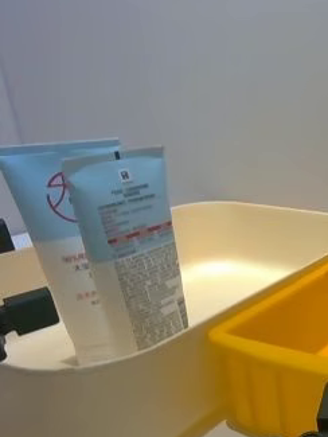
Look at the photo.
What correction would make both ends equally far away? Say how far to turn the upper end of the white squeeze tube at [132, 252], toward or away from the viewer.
turn it away from the viewer by 8°
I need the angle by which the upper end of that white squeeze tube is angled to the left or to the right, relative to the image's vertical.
to the left by 12°
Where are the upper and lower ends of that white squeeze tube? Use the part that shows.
[110, 150] and [153, 349]
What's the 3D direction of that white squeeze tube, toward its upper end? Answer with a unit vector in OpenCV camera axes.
x=-0.15, y=-0.99, z=-0.08
